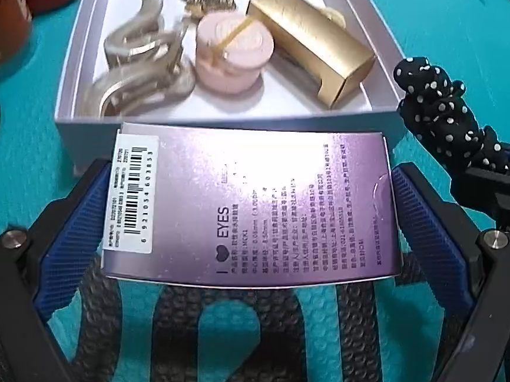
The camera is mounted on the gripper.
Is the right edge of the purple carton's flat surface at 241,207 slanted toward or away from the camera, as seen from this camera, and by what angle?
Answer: 5 degrees away
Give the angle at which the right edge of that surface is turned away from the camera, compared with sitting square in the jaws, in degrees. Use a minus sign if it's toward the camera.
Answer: 5
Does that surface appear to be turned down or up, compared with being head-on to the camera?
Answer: up
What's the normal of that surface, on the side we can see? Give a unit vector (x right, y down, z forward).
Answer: x=0.12, y=-0.23, z=-0.97
